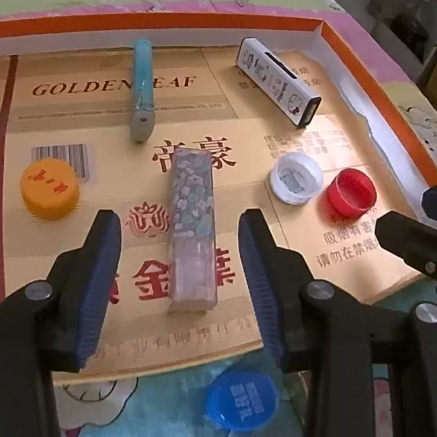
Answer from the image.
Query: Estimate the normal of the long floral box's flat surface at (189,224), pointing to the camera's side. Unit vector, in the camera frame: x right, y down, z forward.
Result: x=0.22, y=-0.42, z=-0.88
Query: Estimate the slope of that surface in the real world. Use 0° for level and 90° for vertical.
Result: 4 deg
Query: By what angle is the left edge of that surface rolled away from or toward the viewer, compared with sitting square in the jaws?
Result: 7 deg toward the viewer
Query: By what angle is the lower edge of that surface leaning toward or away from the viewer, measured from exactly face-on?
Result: 24 deg toward the viewer
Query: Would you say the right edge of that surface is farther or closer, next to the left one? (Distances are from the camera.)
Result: farther
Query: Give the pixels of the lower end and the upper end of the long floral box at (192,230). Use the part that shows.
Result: (194,313) and (189,147)
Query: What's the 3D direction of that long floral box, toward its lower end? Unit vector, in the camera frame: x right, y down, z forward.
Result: x=0.07, y=0.91, z=-0.42
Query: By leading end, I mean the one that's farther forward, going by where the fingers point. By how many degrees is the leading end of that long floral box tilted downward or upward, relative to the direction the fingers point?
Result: 35 deg upward
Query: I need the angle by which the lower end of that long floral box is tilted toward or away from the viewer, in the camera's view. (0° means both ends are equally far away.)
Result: 24 deg toward the viewer
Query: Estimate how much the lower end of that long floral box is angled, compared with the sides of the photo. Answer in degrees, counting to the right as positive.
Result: 2
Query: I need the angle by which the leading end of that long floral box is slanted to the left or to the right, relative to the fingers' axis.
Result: 1 deg to the left
